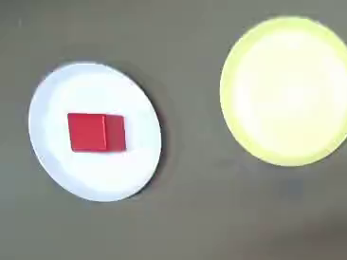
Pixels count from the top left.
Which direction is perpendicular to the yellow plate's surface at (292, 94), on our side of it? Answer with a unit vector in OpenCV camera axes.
x=-0.37, y=0.00, z=-0.93
